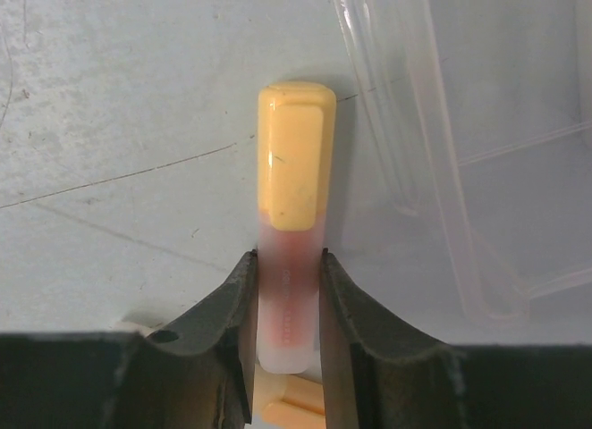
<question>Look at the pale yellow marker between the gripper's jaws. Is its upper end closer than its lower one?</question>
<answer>yes</answer>
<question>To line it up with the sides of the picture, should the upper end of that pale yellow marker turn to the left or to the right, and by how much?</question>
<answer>turn it left by 3°</answer>
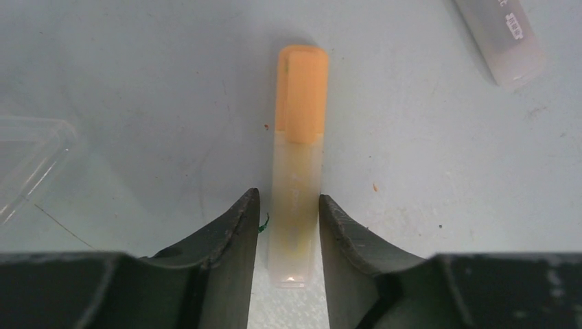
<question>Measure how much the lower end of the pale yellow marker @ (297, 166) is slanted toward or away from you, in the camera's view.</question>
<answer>away by 15°</answer>
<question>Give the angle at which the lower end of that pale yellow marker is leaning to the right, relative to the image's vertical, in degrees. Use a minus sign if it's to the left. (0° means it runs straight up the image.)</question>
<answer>-5</answer>
